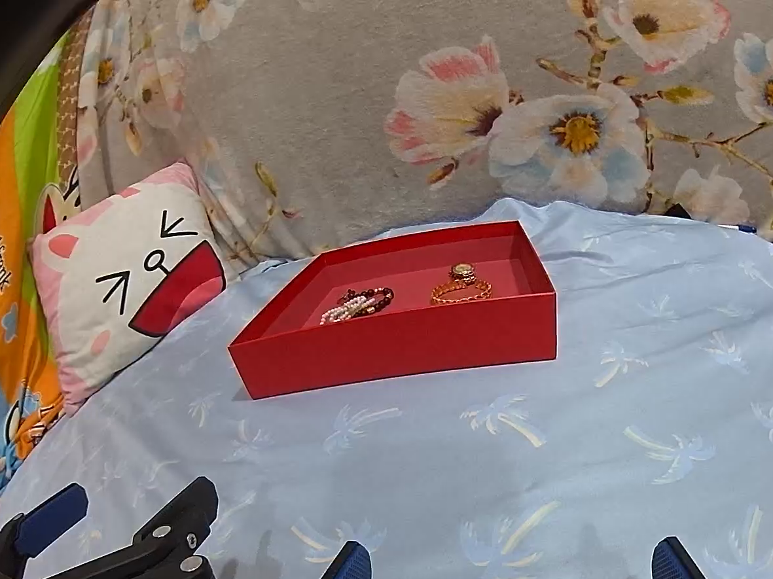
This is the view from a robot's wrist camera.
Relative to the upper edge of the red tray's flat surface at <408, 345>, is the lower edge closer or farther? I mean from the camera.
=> farther
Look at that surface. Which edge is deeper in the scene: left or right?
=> left
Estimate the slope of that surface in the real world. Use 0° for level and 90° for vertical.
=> 89°
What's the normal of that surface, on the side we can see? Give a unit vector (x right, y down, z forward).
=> (-0.18, 0.36, -0.92)
